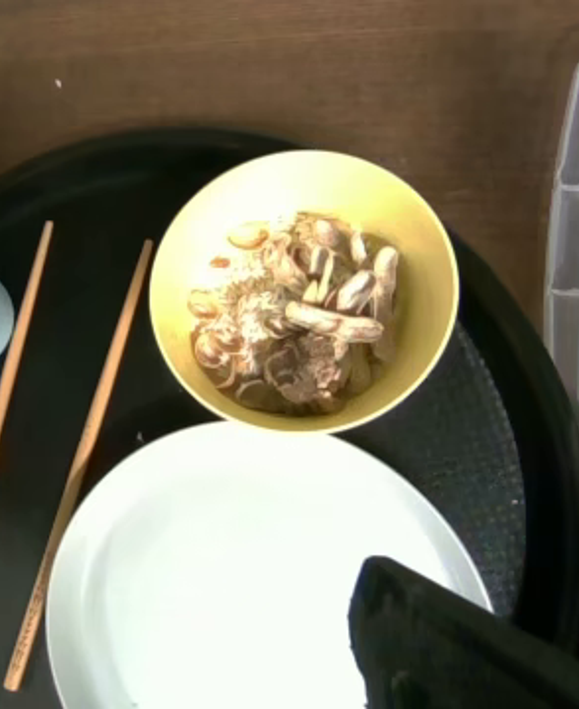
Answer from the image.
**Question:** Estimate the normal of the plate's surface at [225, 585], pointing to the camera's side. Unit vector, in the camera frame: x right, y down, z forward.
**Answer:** x=0.02, y=-0.13, z=-0.99

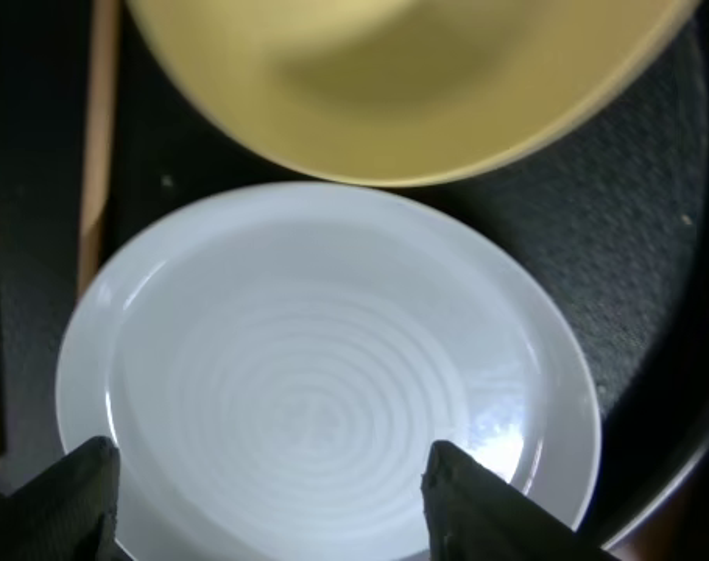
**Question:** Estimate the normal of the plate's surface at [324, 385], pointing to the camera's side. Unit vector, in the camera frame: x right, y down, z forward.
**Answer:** x=-0.02, y=0.34, z=-0.94

